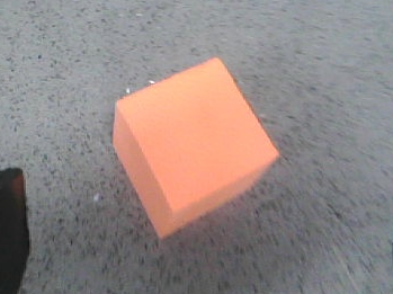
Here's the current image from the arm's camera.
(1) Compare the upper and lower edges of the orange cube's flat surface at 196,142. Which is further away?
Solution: the upper edge
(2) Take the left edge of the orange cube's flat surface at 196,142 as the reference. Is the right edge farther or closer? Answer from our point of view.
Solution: farther
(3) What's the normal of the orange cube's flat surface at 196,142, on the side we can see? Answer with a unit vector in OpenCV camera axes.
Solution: [0.14, -0.33, -0.93]
